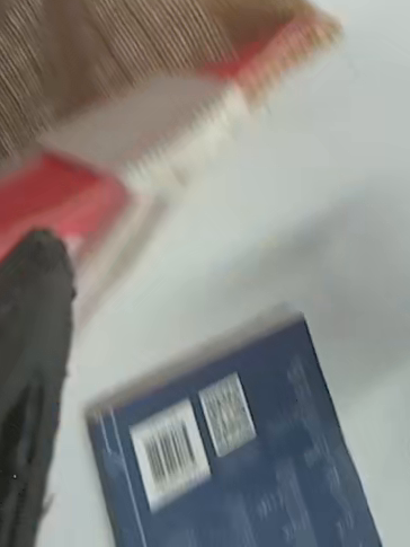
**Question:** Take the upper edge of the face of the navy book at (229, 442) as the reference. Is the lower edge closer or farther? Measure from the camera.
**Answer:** closer

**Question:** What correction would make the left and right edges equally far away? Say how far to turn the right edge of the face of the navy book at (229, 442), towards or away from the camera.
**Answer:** turn it 32 degrees towards the camera

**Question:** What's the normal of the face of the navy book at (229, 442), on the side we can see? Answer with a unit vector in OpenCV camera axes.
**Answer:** [0.50, -0.31, -0.81]

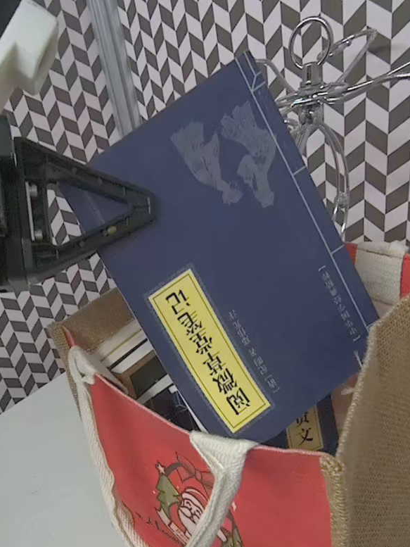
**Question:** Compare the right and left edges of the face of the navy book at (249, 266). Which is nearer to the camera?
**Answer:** left

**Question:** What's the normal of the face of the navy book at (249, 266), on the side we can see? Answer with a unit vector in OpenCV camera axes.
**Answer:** [0.33, -0.10, -0.94]

